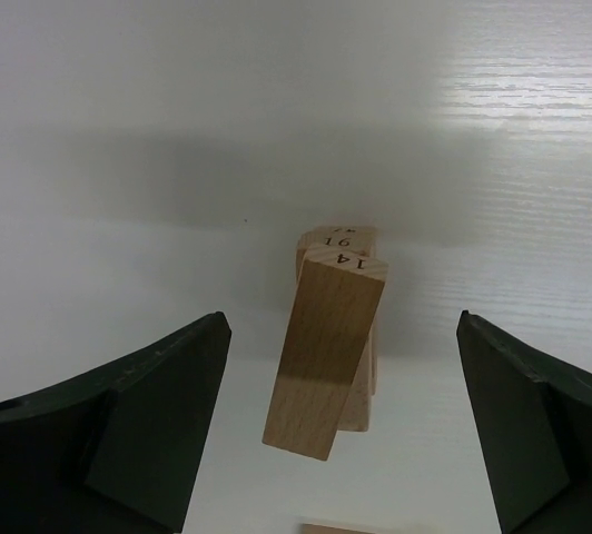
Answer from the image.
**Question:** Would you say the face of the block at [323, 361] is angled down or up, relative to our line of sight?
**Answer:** Down

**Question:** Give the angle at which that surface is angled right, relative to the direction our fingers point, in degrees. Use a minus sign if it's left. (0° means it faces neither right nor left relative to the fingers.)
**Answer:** -6

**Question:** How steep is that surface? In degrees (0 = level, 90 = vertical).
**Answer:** 1 degree

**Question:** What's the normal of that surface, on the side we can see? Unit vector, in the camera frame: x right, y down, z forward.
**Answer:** x=-0.22, y=0.38, z=-0.90

